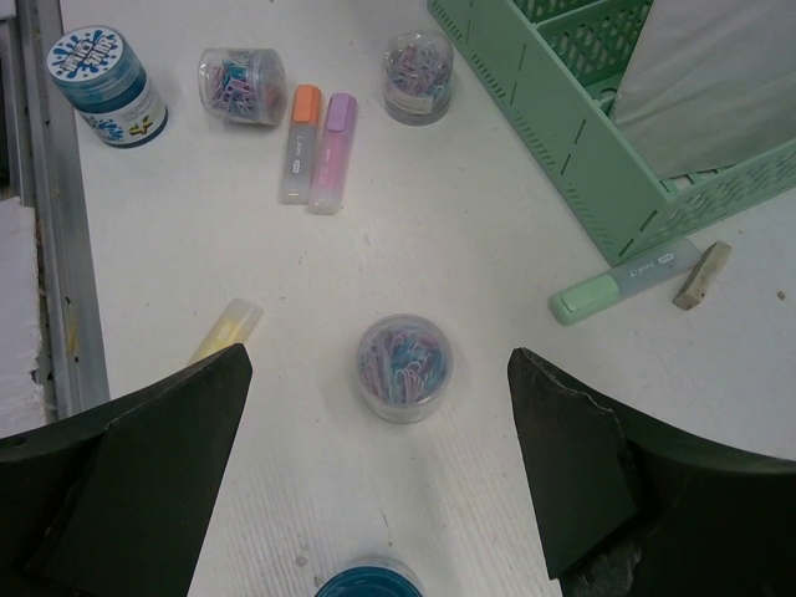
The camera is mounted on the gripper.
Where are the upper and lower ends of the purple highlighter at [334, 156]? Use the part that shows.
[345, 93] and [323, 215]
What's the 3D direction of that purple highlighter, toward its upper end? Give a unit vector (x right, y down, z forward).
x=0.11, y=-0.93, z=0.34
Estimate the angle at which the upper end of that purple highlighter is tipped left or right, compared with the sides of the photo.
11° right
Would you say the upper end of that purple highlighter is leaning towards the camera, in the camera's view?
No
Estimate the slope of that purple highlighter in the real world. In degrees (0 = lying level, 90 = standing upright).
3°
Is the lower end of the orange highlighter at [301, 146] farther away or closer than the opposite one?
Closer
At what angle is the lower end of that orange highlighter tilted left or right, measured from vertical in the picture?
8° left
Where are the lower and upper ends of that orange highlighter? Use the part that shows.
[293, 204] and [309, 84]
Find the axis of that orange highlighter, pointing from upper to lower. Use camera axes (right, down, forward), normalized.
x=-0.04, y=0.94, z=-0.34
